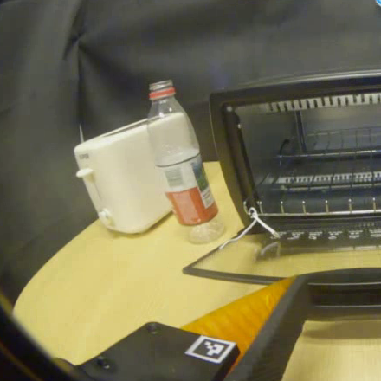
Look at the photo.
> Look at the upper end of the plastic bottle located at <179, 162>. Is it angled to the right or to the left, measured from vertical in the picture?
to the left
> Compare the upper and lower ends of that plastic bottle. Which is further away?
the lower end
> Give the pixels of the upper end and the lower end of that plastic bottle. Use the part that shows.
<161, 81> and <210, 241>
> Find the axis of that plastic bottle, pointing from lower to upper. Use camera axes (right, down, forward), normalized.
x=-0.30, y=-0.90, z=-0.31
